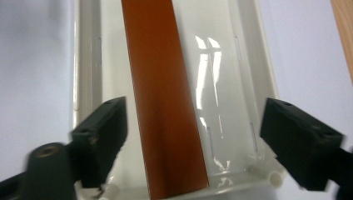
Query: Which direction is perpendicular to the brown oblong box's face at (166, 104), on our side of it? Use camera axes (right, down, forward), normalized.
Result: [0.11, -0.20, -0.97]
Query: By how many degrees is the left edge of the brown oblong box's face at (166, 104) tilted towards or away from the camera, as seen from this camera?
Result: Towards the camera by 3°.
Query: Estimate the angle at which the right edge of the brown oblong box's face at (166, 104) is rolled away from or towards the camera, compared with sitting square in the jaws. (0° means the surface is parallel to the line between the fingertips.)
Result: Away from the camera by 6°.
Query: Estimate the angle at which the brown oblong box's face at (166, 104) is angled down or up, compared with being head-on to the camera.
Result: Up by 10°.
